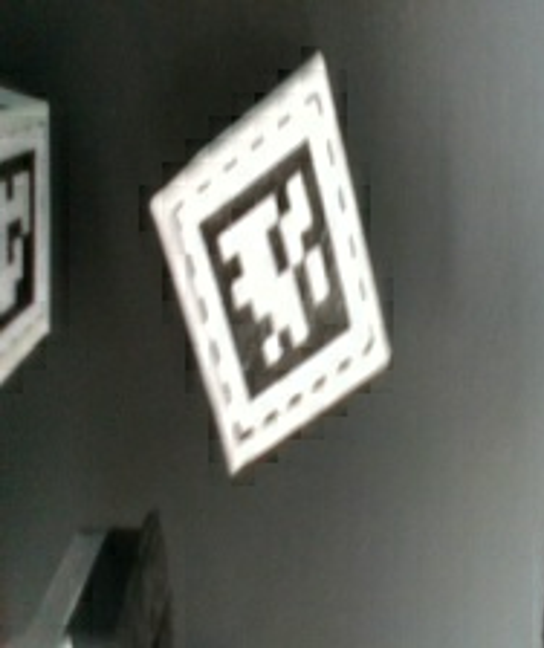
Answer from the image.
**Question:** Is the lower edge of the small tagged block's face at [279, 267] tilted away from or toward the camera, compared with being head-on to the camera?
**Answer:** Away.

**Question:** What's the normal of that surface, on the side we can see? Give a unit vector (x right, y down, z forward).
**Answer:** [-0.08, 0.31, -0.95]

